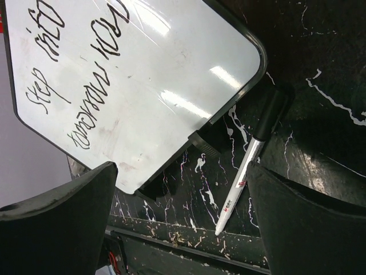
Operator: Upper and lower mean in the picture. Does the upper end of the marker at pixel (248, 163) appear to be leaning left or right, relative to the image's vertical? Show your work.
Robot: Ends: upper (280, 90); lower (215, 234)
Result: Right.
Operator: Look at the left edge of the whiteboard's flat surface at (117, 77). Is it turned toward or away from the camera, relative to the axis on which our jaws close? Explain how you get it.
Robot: Normal (right, down, forward): (-0.37, 0.64, -0.68)
Line between the fingertips: (1.00, -0.01, -0.01)
Result: Away from the camera.
